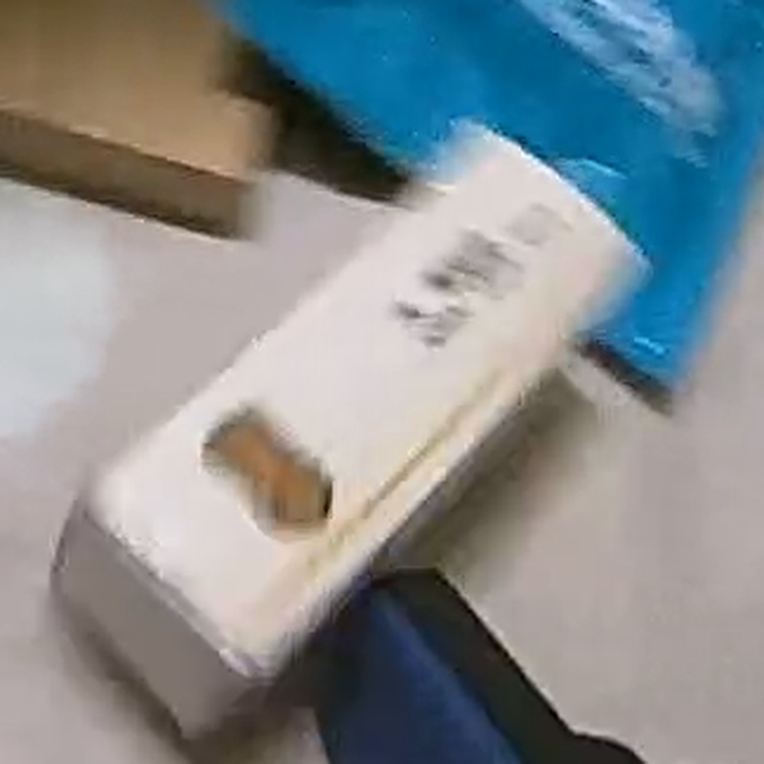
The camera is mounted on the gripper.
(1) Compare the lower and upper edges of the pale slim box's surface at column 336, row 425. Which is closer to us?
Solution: Lower.
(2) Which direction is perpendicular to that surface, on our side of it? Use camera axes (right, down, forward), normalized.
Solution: x=0.35, y=-0.41, z=-0.84
